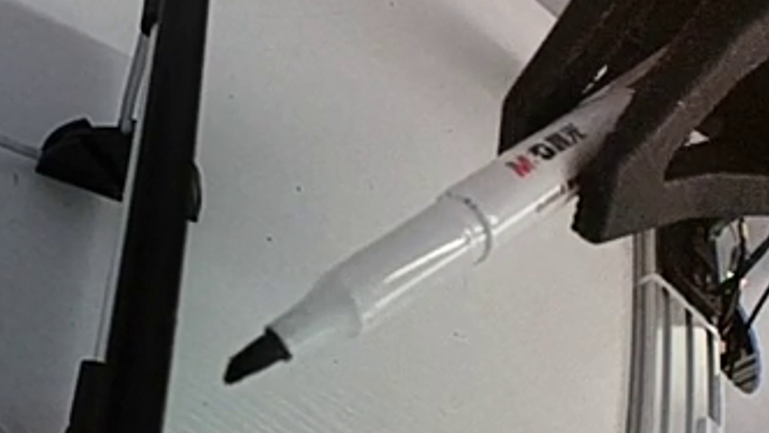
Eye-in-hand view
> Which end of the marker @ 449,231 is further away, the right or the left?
Right
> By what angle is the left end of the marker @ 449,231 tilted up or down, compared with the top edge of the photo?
Down by 35°
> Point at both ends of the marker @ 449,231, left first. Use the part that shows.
226,382 and 667,71
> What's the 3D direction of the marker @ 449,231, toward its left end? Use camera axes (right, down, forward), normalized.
x=-0.72, y=0.46, z=-0.52
